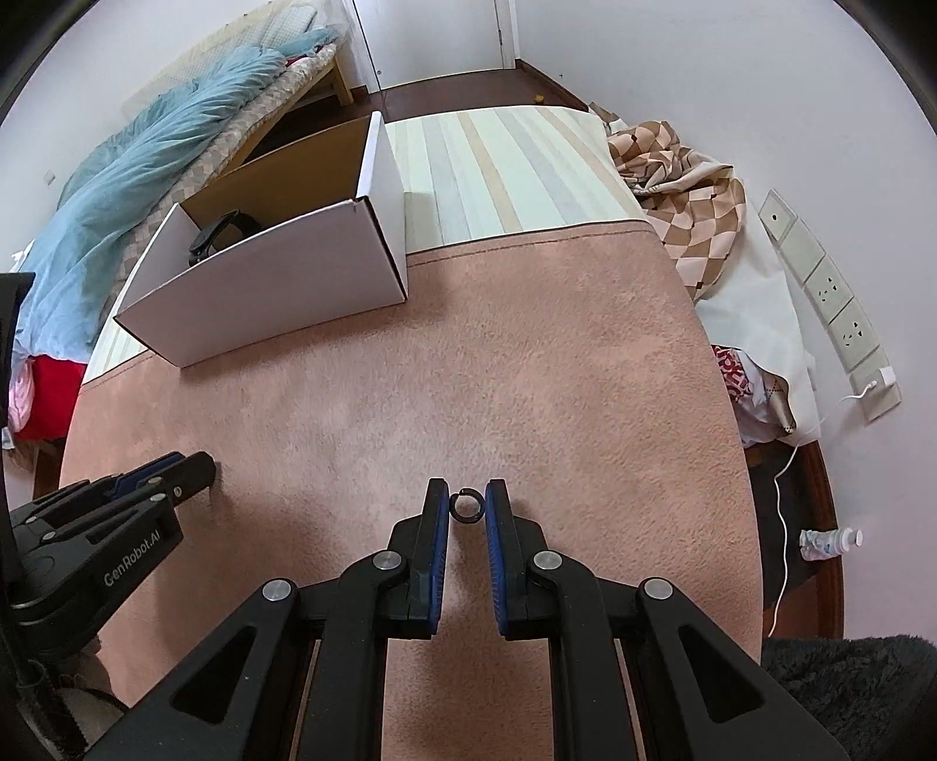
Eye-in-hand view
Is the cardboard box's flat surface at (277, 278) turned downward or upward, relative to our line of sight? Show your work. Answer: Normal (right, down, forward): [0.15, 0.88, -0.46]
Result: down
